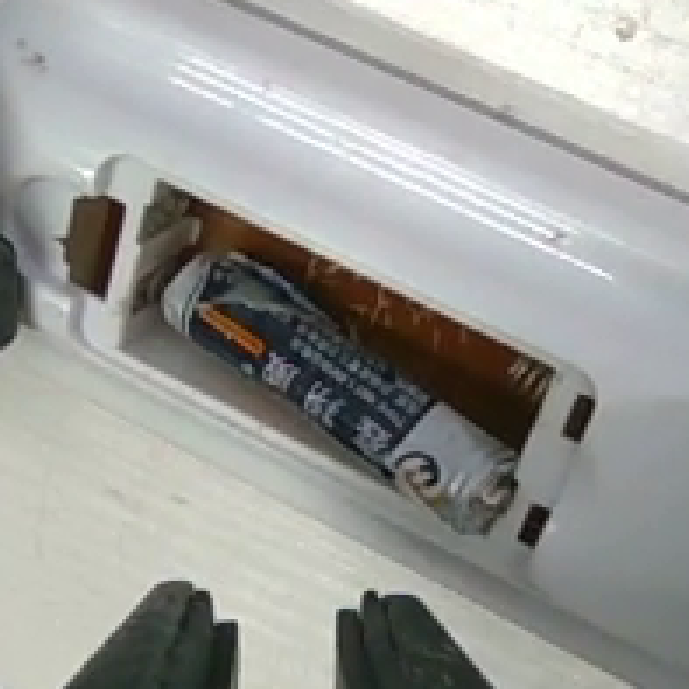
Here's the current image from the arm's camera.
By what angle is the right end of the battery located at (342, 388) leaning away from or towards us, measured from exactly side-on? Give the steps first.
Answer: Ends: right (505, 509); left (180, 266)
Axis, left to right (right, down, forward): (0.76, 0.55, -0.35)
Result: towards by 20 deg
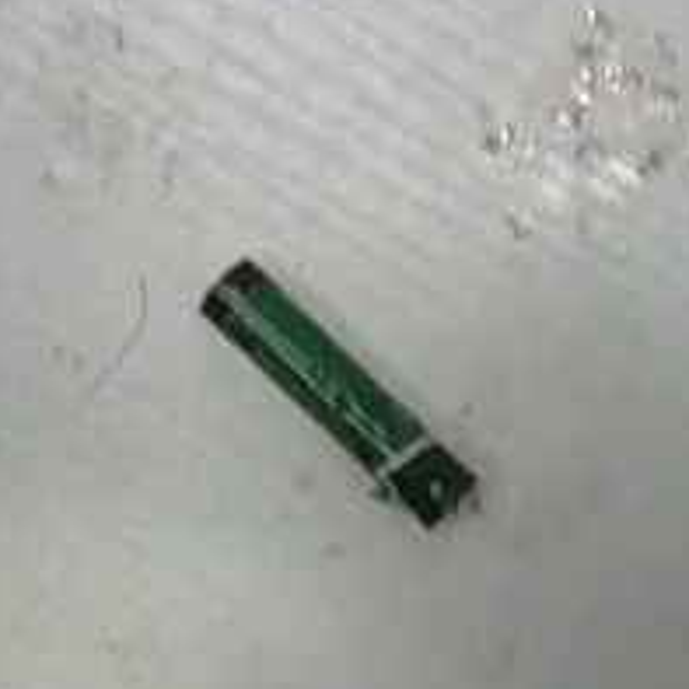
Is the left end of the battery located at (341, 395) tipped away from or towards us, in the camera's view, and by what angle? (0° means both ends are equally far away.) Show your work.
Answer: Ends: left (222, 276); right (455, 510)
Axis, right to left (right, down, forward): (-0.72, -0.69, 0.09)
Result: away by 4 deg
